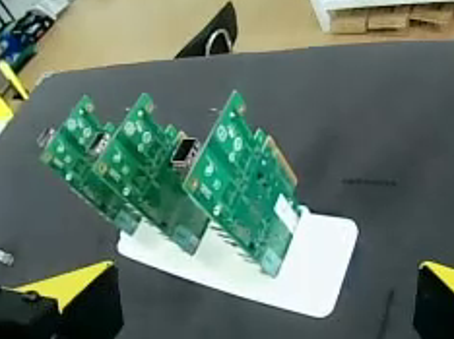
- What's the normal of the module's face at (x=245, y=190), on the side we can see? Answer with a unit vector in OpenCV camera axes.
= [0.79, 0.10, -0.60]
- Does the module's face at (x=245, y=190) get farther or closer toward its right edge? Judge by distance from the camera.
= Farther.
